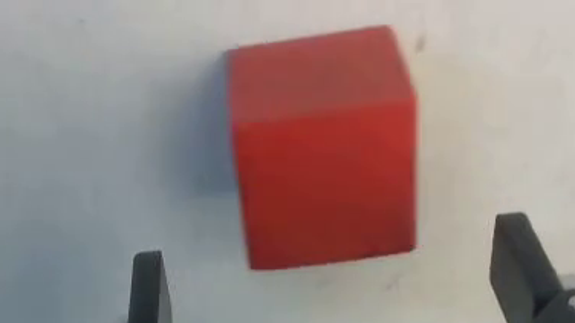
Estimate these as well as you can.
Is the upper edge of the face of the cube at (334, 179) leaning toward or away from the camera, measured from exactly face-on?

Toward the camera.

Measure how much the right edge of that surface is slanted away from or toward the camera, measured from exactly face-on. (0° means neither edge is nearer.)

Away from the camera by 5°.

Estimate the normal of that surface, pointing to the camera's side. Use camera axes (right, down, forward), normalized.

(0.03, 0.48, -0.88)

